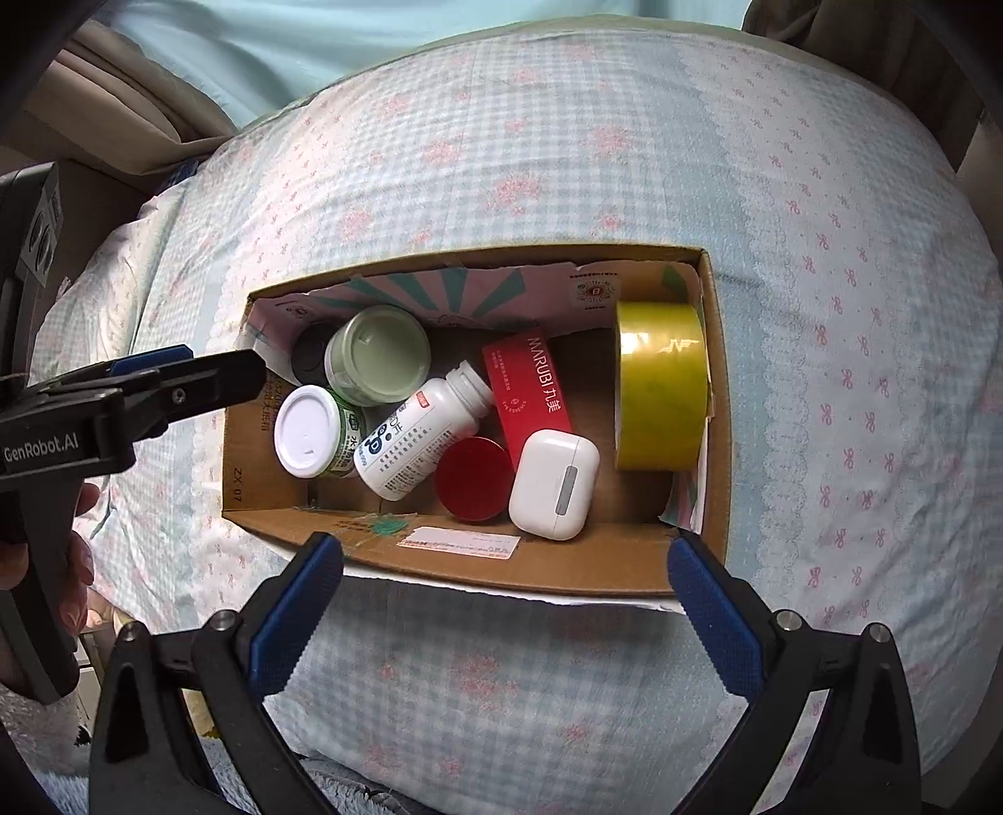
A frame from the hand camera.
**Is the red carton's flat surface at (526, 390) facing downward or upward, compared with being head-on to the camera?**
Upward

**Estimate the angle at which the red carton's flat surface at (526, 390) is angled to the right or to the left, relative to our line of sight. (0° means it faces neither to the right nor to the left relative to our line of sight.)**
15 deg to the left

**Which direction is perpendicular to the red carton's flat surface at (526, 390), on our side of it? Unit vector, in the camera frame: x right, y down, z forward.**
(-0.31, -0.16, -0.94)

